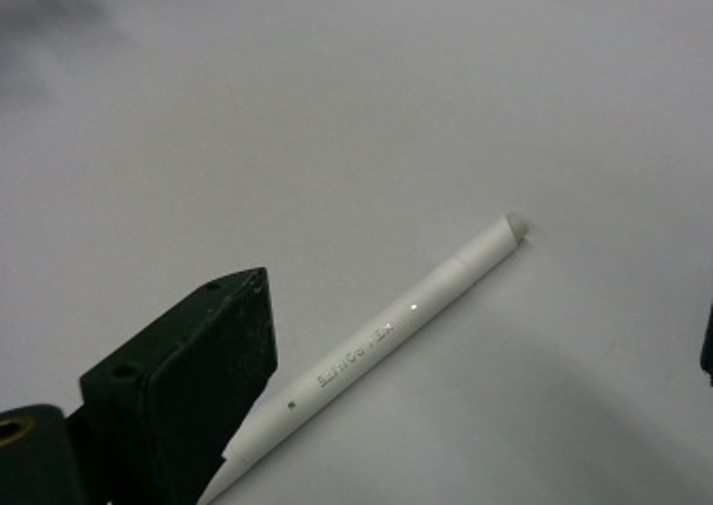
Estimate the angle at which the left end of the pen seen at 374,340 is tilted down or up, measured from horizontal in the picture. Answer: Down by 39 degrees
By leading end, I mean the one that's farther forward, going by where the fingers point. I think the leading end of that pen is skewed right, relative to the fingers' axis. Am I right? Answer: Yes
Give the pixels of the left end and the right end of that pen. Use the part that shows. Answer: 190,487 and 525,219
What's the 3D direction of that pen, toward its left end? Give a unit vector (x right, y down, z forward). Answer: x=-0.80, y=0.59, z=-0.12
